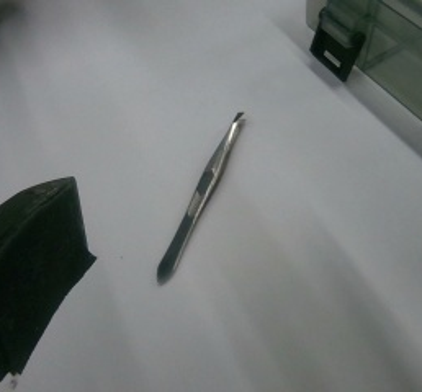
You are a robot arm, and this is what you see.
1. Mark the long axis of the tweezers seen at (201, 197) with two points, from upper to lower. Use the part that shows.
(241, 112) and (159, 283)
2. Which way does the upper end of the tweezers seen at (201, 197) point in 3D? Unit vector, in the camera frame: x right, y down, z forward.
x=0.40, y=-0.86, z=0.33
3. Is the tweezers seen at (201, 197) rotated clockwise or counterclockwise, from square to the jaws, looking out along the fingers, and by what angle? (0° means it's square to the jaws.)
28 degrees clockwise
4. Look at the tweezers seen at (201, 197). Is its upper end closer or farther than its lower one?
Farther
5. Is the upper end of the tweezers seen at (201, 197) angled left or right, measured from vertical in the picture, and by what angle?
26 degrees right
